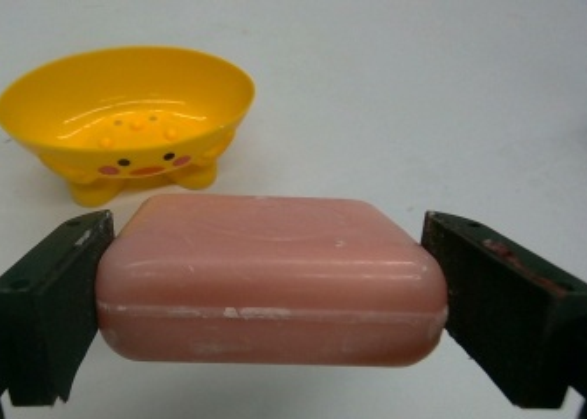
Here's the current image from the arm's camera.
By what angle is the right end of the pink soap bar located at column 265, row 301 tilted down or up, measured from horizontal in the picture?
1° down.
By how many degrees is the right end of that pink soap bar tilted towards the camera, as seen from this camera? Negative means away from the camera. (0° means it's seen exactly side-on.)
-6
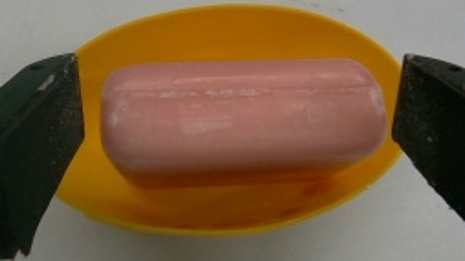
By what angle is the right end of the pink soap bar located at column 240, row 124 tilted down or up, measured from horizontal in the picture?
5° up.
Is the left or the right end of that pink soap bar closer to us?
The left end.
